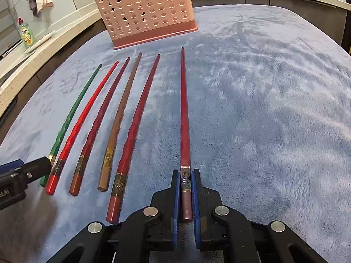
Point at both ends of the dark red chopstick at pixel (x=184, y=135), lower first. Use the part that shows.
(x=187, y=222) and (x=182, y=47)

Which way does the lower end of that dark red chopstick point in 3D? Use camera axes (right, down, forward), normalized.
x=-0.02, y=0.75, z=-0.66

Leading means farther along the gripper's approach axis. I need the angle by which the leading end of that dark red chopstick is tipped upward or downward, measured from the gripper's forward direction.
34 degrees up

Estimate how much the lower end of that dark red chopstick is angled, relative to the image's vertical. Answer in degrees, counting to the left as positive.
-1

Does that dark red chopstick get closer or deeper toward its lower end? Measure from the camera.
closer

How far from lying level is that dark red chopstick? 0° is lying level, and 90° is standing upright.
1 degree

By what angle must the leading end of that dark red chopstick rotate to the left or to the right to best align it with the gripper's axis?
turn it 2 degrees right

